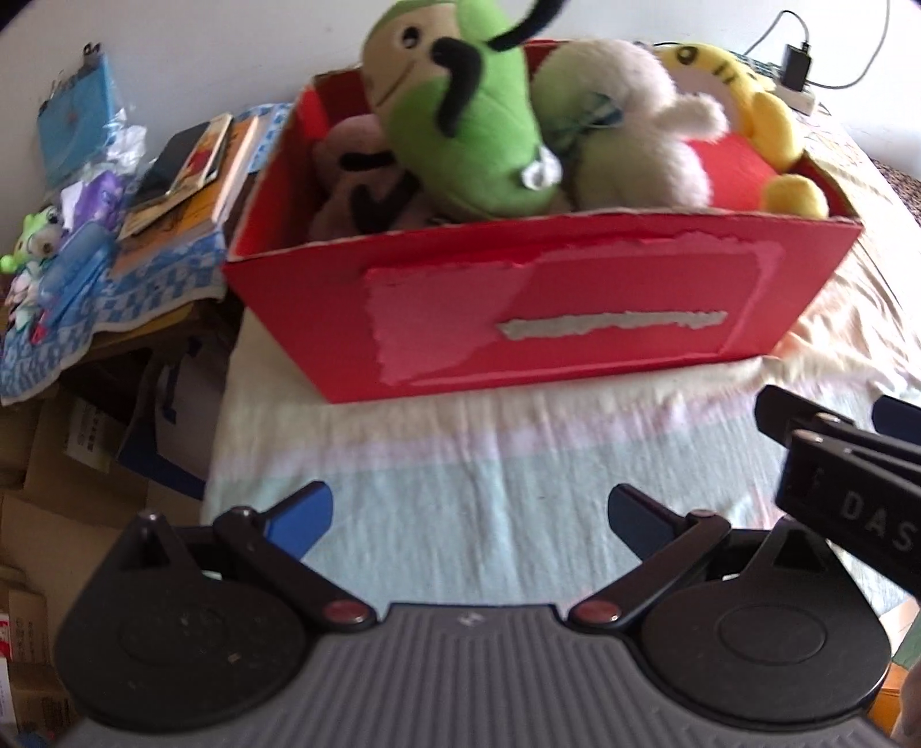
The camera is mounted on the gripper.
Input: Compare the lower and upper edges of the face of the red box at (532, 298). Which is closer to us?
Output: The upper edge.
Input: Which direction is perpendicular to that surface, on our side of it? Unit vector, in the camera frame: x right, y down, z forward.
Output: (0.06, 0.88, -0.47)
